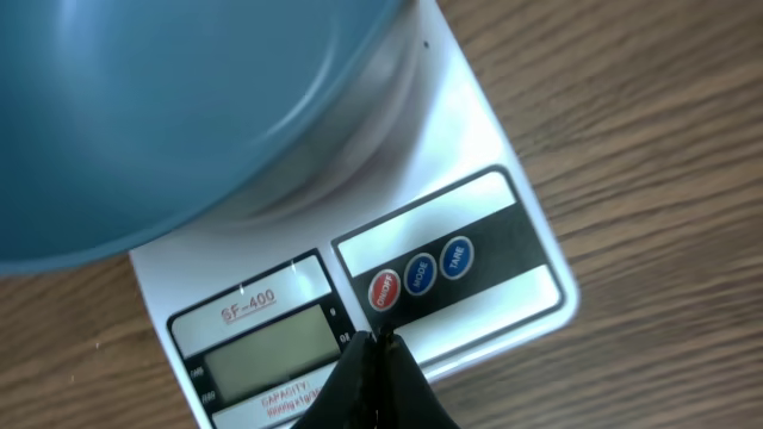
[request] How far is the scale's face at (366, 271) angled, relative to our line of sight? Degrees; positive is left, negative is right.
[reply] 8
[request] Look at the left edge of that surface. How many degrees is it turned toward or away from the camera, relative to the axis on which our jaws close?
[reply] Away by 6°
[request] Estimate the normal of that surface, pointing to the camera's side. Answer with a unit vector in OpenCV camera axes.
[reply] (-0.10, 0.00, -0.99)
